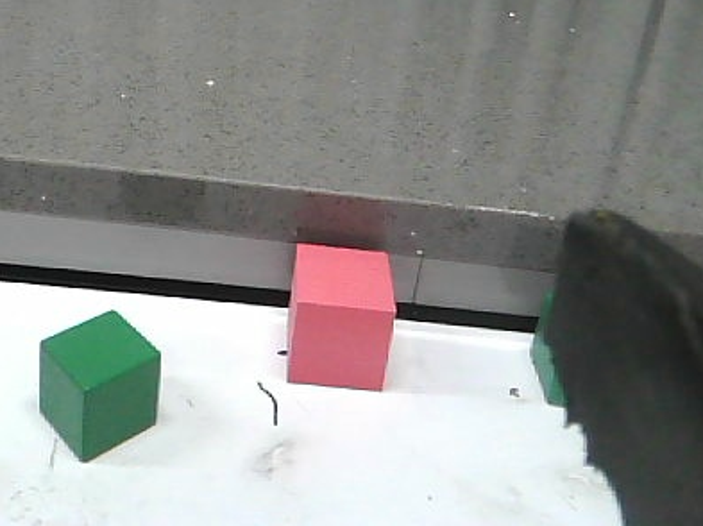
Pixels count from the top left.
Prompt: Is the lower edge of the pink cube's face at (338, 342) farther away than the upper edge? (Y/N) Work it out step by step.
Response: Normal (right, down, forward): (0.04, 0.59, -0.81)
Result: Y

